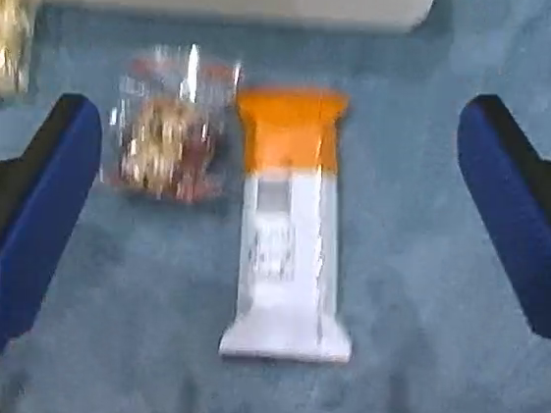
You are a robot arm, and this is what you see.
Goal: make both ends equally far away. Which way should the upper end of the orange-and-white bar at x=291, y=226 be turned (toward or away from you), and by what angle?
turn it 14° toward me
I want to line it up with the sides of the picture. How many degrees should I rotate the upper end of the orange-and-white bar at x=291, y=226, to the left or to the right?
turn it 1° to the left
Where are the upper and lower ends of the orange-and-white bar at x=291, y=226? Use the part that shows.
x=294, y=86 and x=288, y=364
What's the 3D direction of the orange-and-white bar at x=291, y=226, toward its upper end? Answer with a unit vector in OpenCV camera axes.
x=0.03, y=-0.97, z=0.26
